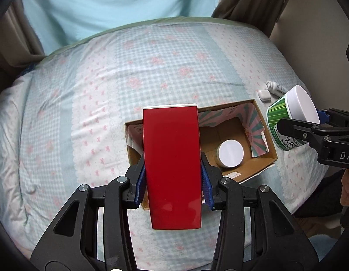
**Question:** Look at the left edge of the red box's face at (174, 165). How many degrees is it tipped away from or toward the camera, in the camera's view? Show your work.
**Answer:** Normal (right, down, forward): [0.03, -0.02, -1.00]
Result: 2° toward

